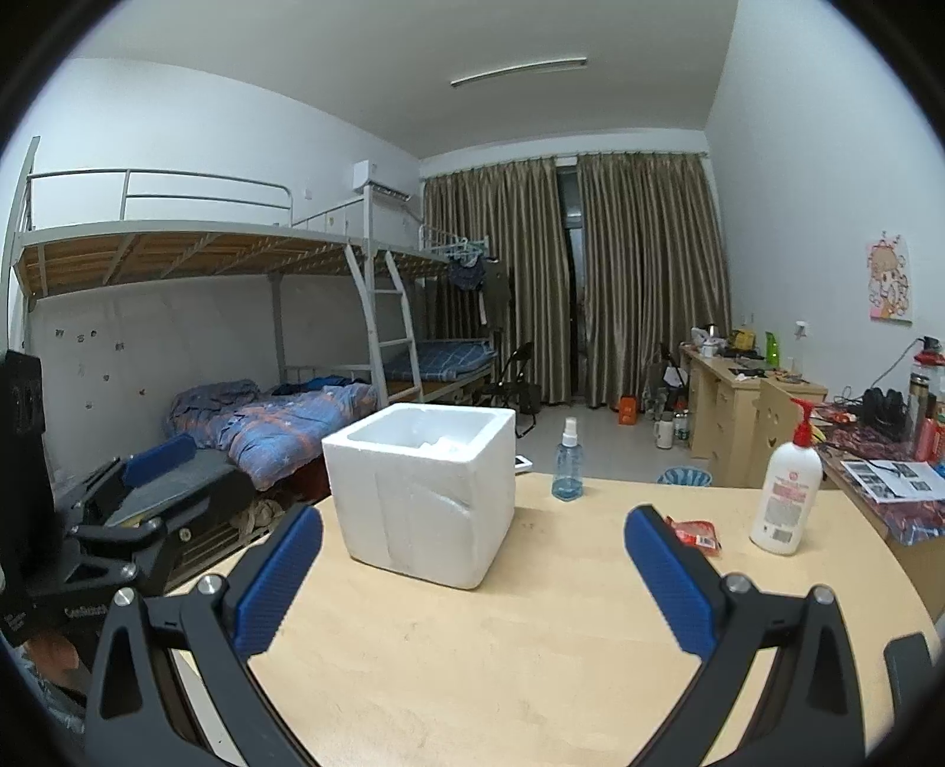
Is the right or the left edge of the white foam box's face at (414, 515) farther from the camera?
left
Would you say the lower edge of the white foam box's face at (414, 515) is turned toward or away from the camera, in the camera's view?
away
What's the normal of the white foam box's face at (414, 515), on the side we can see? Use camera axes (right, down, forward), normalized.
[-0.32, 0.20, -0.92]
